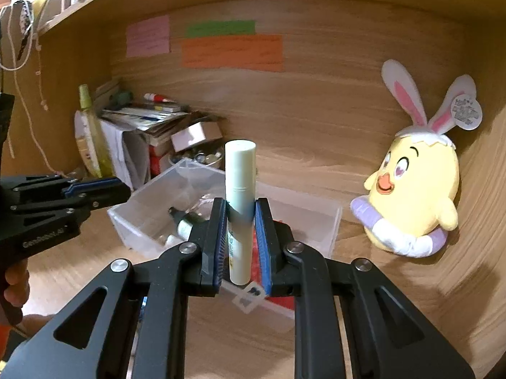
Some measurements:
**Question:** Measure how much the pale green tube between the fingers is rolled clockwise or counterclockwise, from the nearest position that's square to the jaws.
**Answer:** 0°

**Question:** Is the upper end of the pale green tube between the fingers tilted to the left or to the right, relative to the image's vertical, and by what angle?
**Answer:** 1° right

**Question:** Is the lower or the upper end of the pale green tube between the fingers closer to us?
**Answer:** upper

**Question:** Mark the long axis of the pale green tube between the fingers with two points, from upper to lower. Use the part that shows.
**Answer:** x=241, y=139 and x=240, y=287

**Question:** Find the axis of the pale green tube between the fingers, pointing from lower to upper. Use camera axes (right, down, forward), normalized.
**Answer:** x=0.02, y=-0.91, z=-0.41

